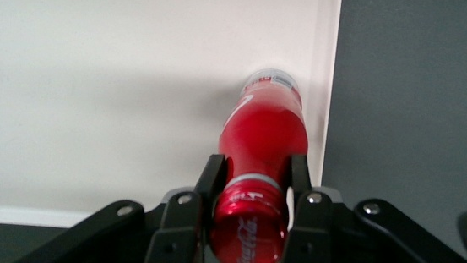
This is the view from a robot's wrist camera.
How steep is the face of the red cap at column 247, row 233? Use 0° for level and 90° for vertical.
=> 11°
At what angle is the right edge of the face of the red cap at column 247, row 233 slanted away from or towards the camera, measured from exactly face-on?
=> 6° towards
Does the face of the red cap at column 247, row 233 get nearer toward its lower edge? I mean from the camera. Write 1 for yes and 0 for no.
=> 0
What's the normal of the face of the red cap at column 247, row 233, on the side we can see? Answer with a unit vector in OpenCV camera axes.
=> (-0.13, 0.46, -0.88)
